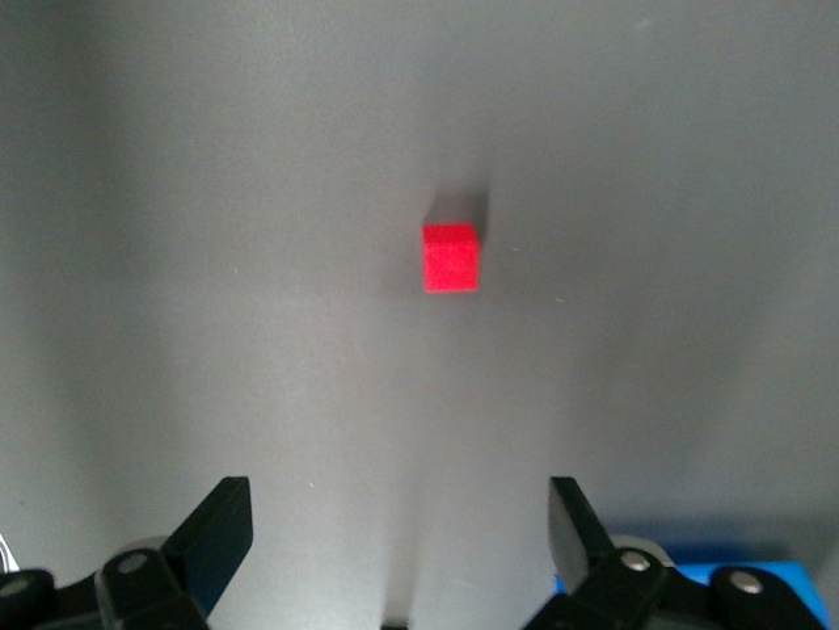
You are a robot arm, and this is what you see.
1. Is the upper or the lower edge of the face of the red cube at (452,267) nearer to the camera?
the upper edge
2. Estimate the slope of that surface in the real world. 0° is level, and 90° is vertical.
3 degrees
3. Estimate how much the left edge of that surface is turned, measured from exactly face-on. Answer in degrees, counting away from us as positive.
-3
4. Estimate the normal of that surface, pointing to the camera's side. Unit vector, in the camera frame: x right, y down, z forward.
[0.00, 0.48, -0.88]
